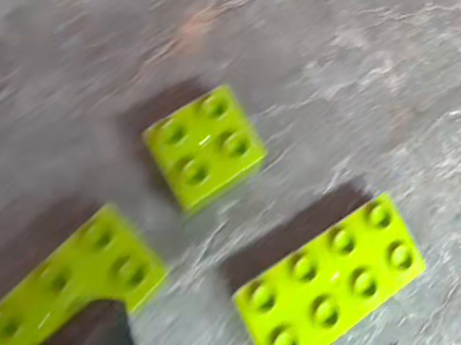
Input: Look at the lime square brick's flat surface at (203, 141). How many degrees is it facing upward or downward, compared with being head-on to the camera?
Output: 13° upward
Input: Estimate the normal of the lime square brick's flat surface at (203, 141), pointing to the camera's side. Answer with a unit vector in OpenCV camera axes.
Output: [0.07, -0.19, -0.98]
